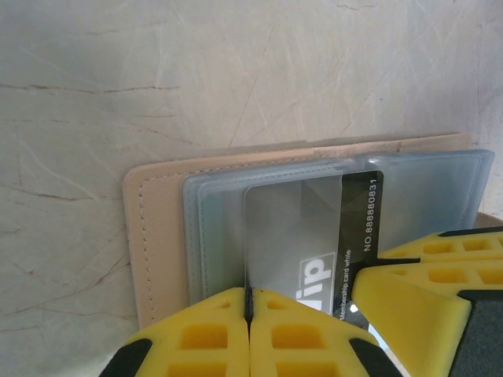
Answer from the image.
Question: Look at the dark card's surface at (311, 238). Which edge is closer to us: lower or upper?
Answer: the upper edge

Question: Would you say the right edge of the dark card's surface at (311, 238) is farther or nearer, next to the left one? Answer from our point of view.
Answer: farther

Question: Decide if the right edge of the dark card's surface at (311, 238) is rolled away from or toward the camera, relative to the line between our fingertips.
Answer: away from the camera

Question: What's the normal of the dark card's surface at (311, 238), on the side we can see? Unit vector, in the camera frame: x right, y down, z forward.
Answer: [0.41, 0.24, -0.88]

